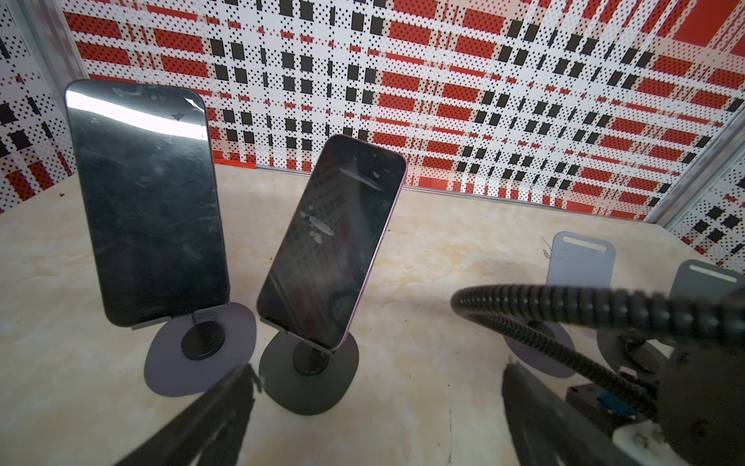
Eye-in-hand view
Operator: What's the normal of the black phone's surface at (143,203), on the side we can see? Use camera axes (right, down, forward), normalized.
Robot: x=0.40, y=0.09, z=-0.91
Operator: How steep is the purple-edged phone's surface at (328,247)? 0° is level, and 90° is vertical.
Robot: 44 degrees
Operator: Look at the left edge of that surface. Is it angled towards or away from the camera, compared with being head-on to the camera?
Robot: away
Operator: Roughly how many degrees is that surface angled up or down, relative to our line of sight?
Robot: up by 9 degrees
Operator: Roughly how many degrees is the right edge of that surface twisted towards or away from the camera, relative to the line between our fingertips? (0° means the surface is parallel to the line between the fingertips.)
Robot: towards by 6 degrees
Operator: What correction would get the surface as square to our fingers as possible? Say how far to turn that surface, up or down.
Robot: turn it down by 38 degrees
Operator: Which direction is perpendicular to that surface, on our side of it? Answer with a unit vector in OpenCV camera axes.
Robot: x=-0.11, y=-0.19, z=-0.97
